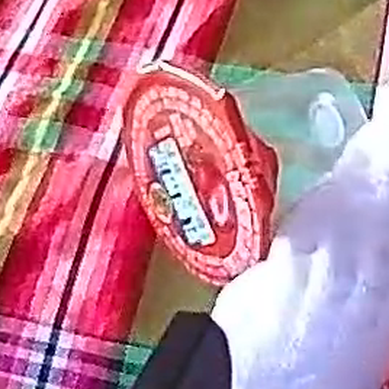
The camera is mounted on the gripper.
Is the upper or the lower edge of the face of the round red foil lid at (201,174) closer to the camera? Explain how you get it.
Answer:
Normal (right, down, forward): x=-0.81, y=0.32, z=-0.50
Result: Upper
